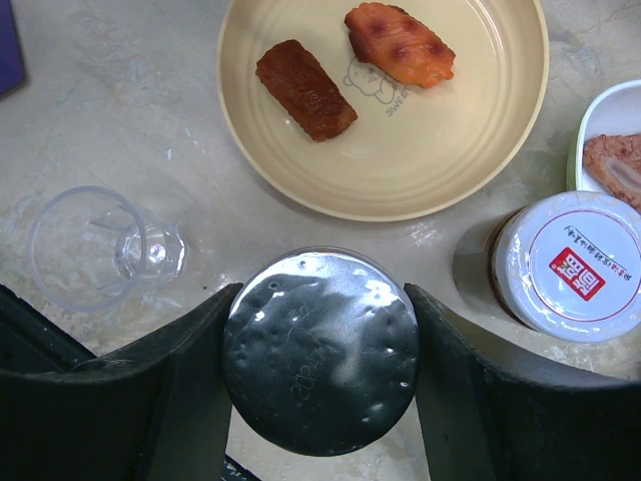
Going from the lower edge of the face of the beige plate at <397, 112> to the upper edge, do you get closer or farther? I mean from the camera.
Farther

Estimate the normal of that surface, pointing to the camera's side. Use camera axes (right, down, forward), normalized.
x=-0.09, y=-0.07, z=-0.99

